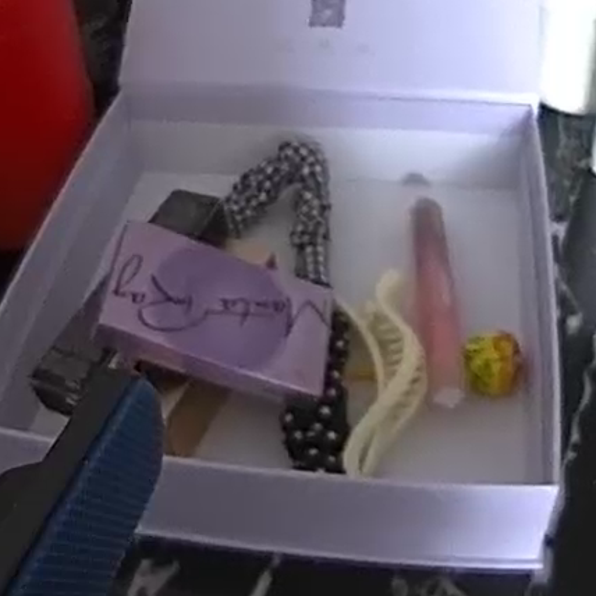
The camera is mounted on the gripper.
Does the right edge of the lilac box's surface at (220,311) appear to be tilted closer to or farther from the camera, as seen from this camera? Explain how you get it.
Normal (right, down, forward): (0.38, -0.45, -0.81)
Result: Farther.
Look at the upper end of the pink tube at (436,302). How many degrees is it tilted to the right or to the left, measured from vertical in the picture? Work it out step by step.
Ends: upper (423,197); lower (449,406)
Result: Left by 7 deg.
